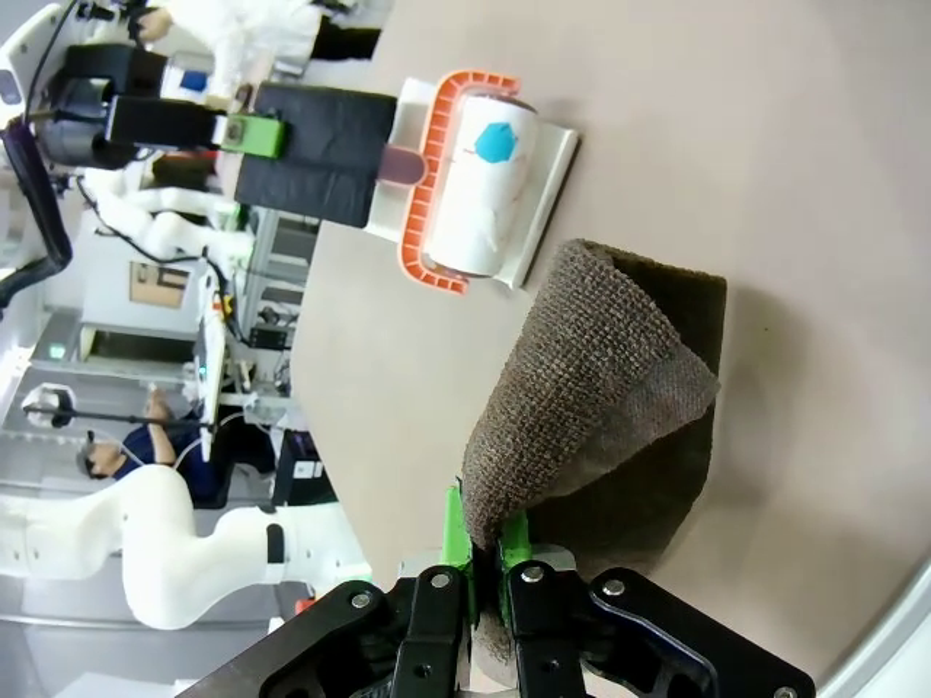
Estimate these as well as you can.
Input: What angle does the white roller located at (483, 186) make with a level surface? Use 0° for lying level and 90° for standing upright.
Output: 6 deg
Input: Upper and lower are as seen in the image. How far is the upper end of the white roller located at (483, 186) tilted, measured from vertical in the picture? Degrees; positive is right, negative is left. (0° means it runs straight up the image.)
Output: 14
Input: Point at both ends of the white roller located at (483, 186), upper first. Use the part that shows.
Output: (504, 100) and (462, 272)
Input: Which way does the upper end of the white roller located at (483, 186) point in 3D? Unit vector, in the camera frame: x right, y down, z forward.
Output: [0.23, -0.90, -0.37]
